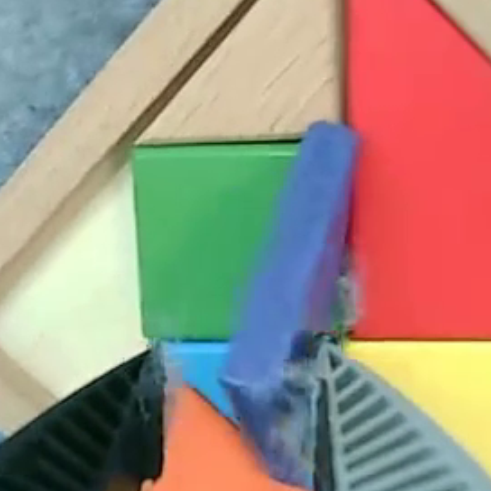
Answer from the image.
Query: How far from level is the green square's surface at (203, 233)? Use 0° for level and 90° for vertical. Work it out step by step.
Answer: Normal (right, down, forward): [-0.10, 0.25, -0.96]
Up: [-0.07, 0.26, -0.96]
Result: 2 deg
